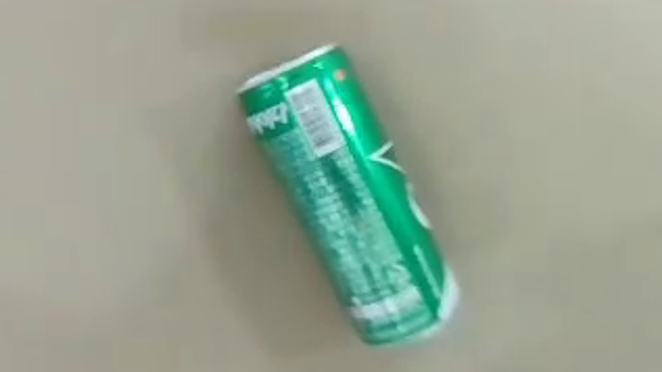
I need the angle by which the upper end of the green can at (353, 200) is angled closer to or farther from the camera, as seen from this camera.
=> Closer to the camera by 12°
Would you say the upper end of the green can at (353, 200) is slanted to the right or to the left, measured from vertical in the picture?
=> To the left
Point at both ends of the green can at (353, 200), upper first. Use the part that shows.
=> (286, 59) and (420, 339)
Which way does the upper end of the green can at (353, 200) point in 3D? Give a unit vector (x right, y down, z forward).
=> [-0.43, -0.89, -0.17]
